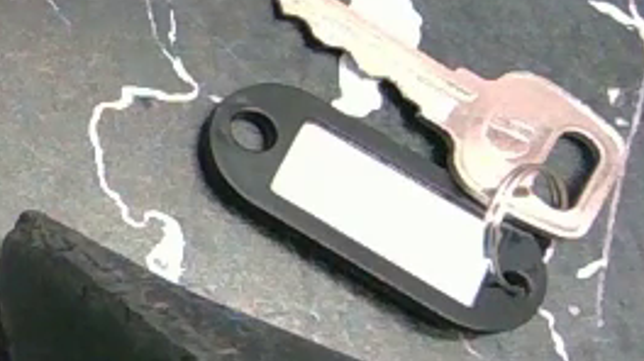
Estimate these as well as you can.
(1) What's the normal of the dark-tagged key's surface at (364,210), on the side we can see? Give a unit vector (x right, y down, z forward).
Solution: [0.45, -0.37, -0.81]
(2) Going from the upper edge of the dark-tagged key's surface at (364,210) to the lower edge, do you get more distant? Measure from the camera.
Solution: nope
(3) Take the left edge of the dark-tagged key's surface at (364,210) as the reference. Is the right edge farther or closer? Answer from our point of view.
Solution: farther
